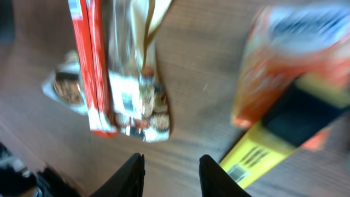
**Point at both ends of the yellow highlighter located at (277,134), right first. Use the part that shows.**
(332,84) and (230,177)

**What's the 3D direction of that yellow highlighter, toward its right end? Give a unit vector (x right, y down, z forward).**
x=0.24, y=-0.71, z=-0.66

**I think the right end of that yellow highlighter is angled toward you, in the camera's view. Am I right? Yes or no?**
Yes.

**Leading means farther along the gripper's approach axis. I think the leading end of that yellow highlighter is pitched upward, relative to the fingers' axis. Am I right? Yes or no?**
No.

